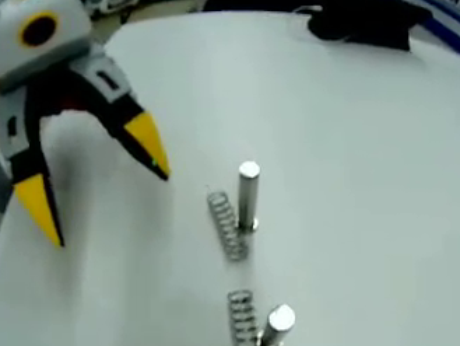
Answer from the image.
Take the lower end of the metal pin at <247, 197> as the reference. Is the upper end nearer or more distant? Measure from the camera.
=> nearer
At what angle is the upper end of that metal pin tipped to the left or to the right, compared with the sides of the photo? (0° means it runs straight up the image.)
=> 2 deg to the right
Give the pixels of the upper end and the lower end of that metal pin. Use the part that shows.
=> <249, 161> and <246, 233>
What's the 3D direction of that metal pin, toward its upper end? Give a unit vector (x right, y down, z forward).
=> [-0.02, -0.70, -0.71]
